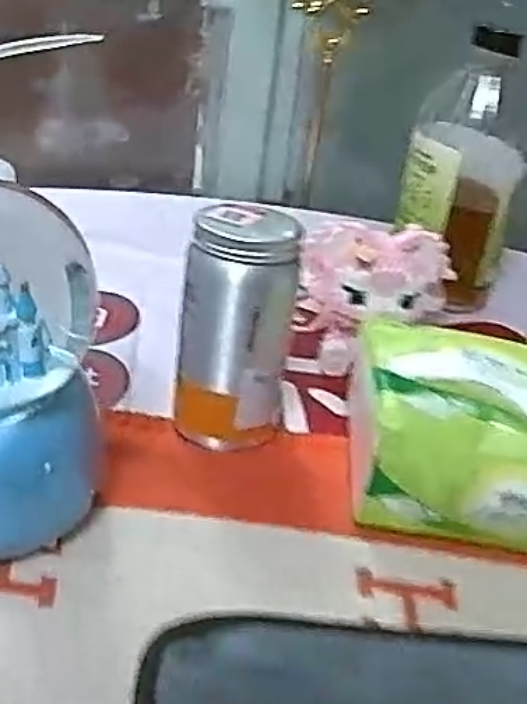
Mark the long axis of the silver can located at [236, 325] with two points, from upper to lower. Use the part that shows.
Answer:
[246, 204] and [224, 448]
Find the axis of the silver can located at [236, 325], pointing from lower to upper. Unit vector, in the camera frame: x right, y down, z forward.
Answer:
(0.11, -0.91, -0.39)
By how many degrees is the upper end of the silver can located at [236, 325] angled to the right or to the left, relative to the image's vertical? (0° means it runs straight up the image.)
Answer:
5° right
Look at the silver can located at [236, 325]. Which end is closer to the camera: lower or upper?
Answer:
upper
